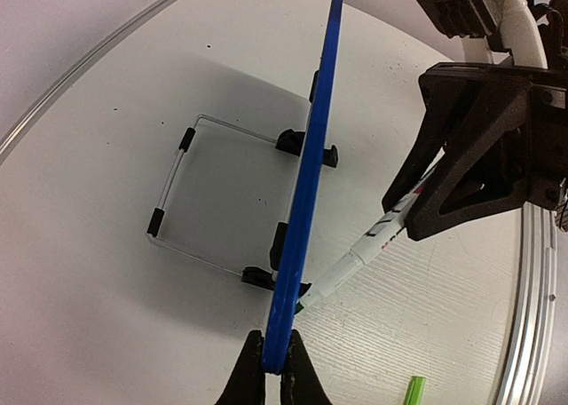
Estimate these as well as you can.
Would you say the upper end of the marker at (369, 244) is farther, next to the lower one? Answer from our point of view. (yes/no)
yes
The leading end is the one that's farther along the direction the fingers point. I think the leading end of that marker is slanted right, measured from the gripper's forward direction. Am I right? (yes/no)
yes
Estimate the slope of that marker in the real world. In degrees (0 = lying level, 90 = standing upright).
19 deg
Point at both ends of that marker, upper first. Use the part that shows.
(436, 171) and (296, 312)
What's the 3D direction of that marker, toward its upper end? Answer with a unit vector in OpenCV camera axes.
x=0.74, y=-0.67, z=0.08
